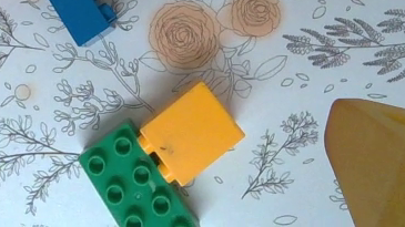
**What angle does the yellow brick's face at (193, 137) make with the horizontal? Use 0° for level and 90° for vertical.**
1°

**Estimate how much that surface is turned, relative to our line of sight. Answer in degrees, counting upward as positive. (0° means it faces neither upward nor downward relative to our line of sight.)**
-10

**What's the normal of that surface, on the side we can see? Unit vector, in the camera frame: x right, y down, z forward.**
x=0.08, y=0.13, z=-0.99

